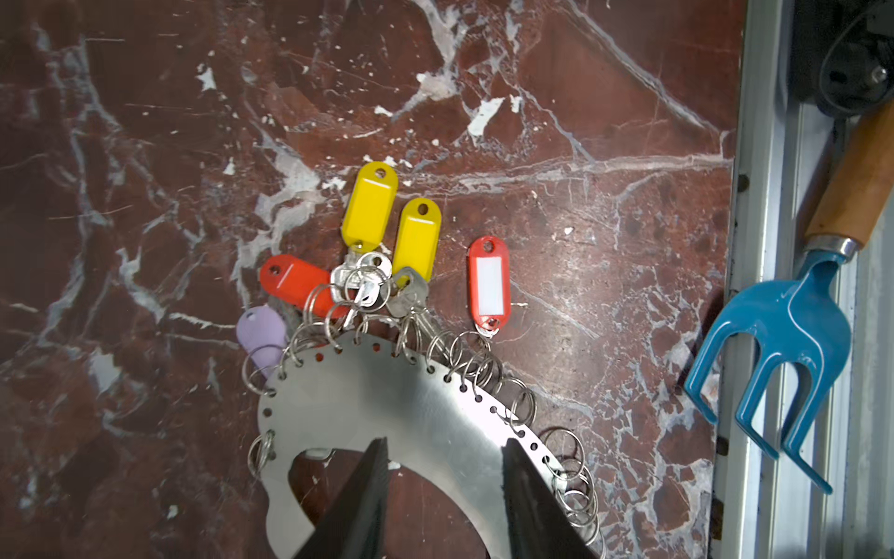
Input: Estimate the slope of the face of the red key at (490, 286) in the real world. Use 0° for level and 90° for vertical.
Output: 1 deg.
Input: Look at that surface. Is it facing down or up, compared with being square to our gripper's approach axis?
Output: Up.
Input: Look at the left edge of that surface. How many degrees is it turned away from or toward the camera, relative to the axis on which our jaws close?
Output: 3 deg toward.
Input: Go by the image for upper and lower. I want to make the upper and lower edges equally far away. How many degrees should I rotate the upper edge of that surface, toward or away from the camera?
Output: Turn it 2 deg toward the camera.
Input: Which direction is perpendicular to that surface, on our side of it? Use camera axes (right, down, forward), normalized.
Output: x=0.06, y=-0.05, z=-1.00
